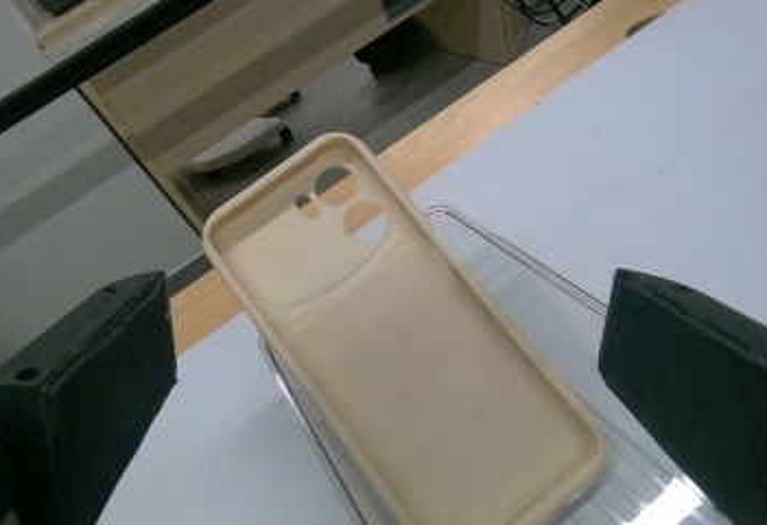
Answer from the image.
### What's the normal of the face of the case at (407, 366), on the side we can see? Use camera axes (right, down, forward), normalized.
[0.02, -0.24, -0.97]

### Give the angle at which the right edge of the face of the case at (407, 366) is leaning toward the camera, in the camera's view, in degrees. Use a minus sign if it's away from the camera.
-4

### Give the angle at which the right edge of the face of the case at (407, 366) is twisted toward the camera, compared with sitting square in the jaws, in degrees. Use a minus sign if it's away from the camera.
5

